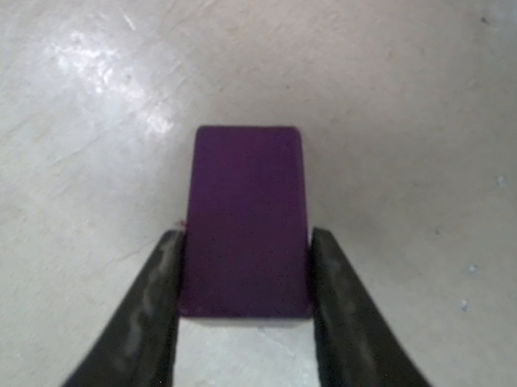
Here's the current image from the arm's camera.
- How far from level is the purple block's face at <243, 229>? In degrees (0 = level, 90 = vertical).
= 42°
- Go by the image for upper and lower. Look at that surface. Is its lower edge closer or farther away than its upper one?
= Closer
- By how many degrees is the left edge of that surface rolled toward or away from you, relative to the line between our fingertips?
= 0°
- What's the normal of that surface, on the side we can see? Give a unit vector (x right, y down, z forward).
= (0.03, -0.23, -0.97)
